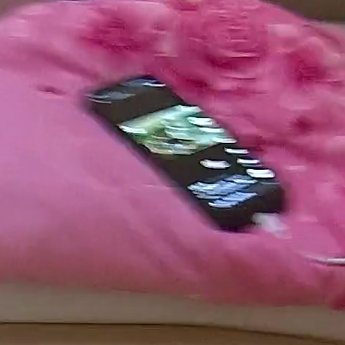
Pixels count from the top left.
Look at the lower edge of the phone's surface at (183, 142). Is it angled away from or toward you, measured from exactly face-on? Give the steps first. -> Normal (right, down, forward): x=0.04, y=-0.68, z=-0.73
Result: toward
